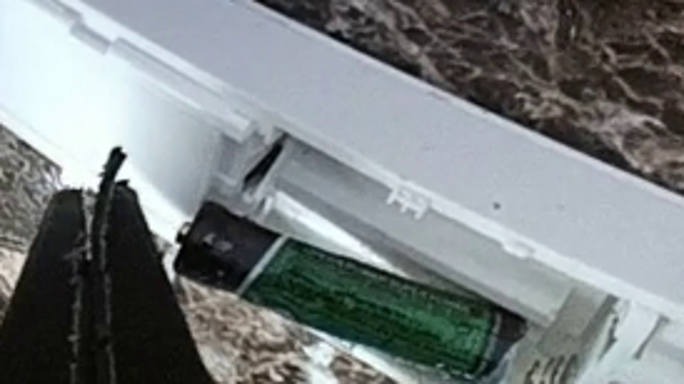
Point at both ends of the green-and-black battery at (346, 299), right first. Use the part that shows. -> (517, 352) and (181, 235)
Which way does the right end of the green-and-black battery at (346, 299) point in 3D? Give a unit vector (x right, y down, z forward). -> (0.94, 0.35, -0.02)
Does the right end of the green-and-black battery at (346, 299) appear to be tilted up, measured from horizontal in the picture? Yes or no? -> no
